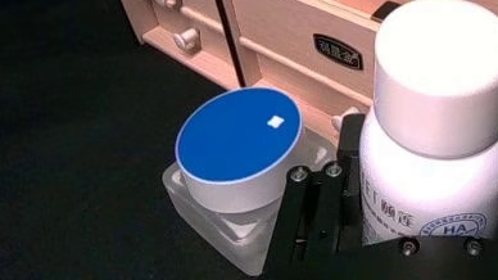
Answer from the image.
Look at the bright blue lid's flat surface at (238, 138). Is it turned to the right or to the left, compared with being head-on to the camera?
Left.

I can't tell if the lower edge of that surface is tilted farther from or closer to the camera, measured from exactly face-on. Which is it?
Closer.

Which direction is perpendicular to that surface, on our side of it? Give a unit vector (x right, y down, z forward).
[-0.23, -0.67, -0.71]

